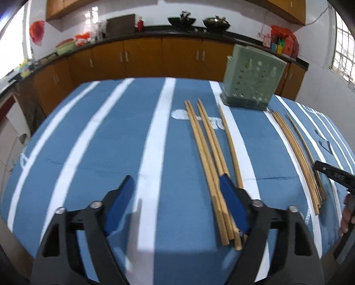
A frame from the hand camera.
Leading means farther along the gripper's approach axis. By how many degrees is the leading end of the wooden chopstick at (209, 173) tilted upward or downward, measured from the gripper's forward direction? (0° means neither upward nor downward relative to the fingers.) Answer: 31 degrees upward
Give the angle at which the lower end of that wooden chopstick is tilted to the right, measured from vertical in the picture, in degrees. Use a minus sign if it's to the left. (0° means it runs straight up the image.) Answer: 15
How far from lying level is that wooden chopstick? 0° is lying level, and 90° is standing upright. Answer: 0 degrees
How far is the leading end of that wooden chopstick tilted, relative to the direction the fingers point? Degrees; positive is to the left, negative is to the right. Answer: 6
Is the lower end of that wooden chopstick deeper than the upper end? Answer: no
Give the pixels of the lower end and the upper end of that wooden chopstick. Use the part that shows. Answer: (225, 245) and (187, 100)
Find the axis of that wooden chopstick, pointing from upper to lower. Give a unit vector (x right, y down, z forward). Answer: x=0.10, y=0.73, z=-0.68
